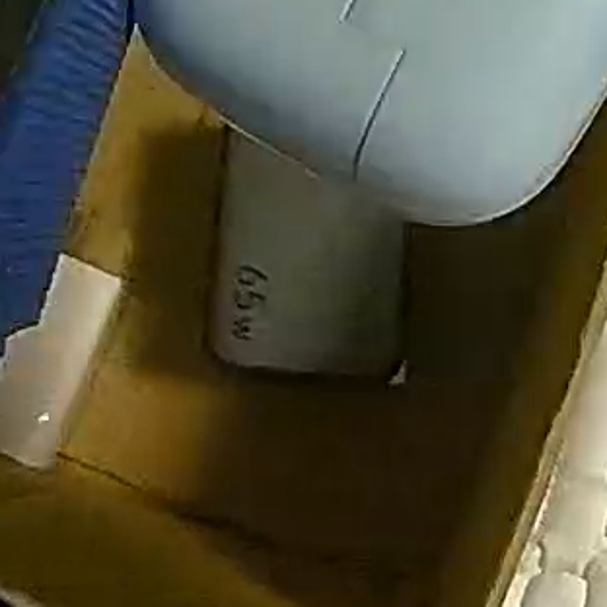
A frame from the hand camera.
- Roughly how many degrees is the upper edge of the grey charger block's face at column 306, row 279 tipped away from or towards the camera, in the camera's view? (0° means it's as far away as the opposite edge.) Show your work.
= Normal (right, down, forward): [0.01, -0.10, -1.00]
Result: away from the camera by 7 degrees
